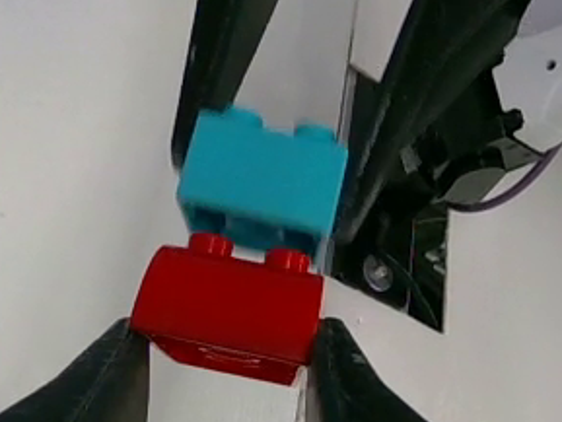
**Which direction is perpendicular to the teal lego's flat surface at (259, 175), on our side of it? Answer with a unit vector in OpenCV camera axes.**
x=-0.01, y=-0.38, z=-0.92

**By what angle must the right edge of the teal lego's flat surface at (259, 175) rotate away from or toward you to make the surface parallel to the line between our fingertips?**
turn it away from me by 3°

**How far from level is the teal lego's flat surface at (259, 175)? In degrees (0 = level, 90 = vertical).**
36°

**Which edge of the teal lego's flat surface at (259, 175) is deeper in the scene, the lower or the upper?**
upper

